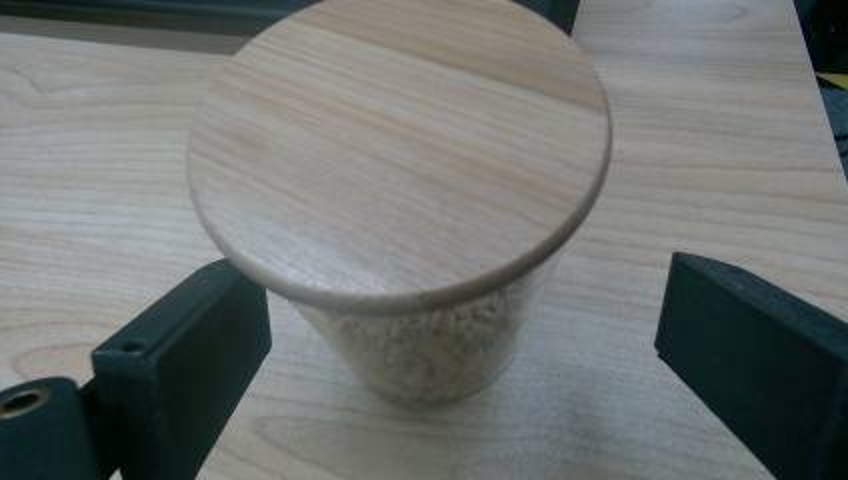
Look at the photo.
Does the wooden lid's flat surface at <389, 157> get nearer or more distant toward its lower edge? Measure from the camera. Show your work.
Normal (right, down, forward): [-0.07, -0.49, -0.87]
Result: Nearer
